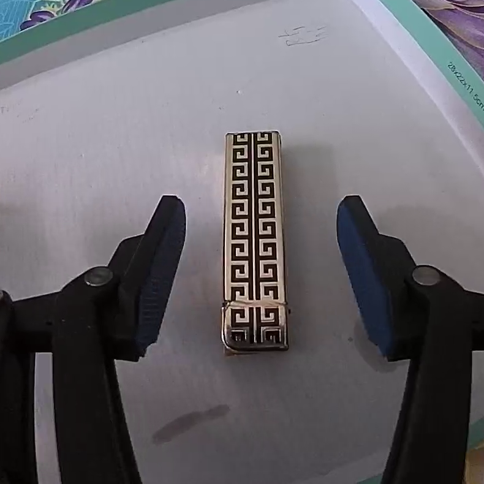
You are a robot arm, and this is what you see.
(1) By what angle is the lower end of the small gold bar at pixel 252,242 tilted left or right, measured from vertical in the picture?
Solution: 0 deg
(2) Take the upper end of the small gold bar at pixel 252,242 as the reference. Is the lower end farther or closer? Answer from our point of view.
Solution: closer
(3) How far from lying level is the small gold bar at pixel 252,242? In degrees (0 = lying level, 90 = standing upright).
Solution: 1 deg
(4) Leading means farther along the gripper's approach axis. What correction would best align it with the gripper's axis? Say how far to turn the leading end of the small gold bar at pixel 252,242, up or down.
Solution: turn it 38 deg down
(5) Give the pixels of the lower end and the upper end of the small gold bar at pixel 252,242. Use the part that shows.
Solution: 253,353 and 252,131
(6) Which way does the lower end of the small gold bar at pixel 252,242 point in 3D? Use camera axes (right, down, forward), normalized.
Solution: [-0.01, 0.96, -0.28]
